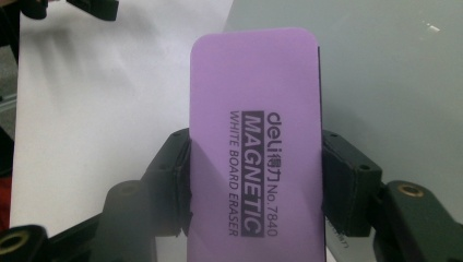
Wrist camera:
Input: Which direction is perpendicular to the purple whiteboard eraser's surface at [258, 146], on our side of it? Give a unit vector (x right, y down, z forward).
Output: [-0.15, -0.11, -0.98]
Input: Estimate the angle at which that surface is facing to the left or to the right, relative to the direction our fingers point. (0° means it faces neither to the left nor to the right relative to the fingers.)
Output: Left by 10°
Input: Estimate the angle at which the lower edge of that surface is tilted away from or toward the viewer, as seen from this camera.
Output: Toward by 3°
